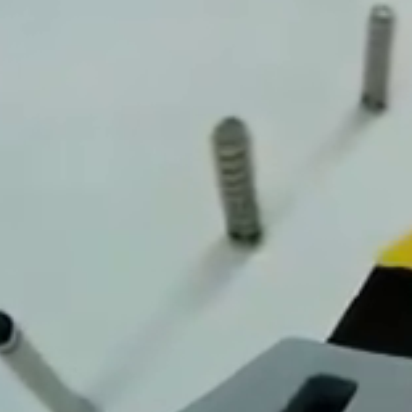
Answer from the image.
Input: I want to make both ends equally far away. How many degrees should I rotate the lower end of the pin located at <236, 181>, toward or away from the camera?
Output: Turn it toward the camera by 46 deg
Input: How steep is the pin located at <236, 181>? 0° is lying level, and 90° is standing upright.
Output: 89 deg
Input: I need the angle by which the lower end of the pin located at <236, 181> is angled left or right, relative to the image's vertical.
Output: Right by 10 deg
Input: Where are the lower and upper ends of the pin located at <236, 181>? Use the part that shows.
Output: <248, 244> and <227, 117>
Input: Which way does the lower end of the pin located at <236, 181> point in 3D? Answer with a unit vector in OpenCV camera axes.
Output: [0.13, 0.67, 0.73]
